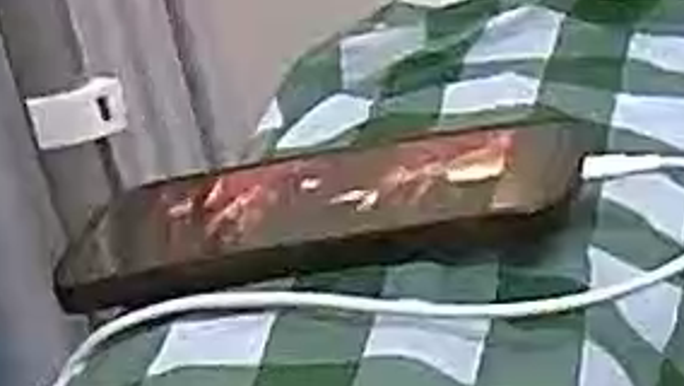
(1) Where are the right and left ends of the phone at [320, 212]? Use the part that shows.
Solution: [589, 170] and [53, 266]
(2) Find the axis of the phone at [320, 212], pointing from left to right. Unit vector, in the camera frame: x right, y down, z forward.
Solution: (0.97, -0.14, -0.19)
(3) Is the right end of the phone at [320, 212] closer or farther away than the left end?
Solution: closer
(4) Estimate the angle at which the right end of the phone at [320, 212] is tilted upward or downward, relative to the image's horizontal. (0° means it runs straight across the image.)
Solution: 10 degrees up
